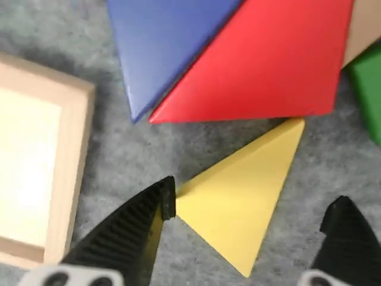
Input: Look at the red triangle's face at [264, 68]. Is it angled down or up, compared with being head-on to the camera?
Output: down
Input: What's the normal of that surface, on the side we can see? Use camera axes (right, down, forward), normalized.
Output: (-0.05, 0.50, -0.86)
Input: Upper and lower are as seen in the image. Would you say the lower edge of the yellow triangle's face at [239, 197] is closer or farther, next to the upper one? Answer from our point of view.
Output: farther
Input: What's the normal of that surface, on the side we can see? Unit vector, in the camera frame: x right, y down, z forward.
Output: (-0.02, 0.53, -0.85)
